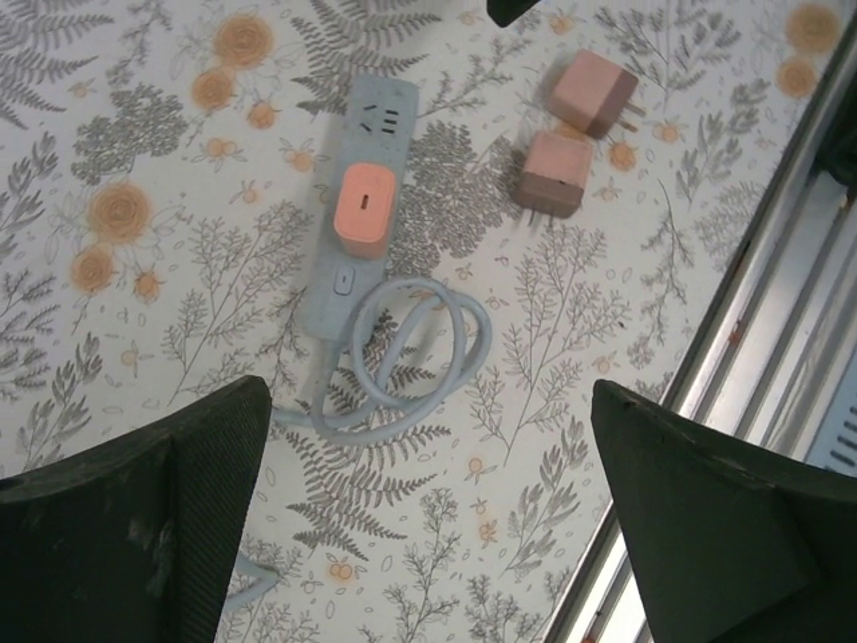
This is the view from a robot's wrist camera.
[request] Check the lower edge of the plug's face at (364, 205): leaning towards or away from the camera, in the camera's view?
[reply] Towards.
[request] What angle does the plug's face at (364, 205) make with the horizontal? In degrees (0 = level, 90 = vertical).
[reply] 2°.
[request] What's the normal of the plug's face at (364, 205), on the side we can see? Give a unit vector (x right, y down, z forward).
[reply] [0.06, -0.09, -0.99]
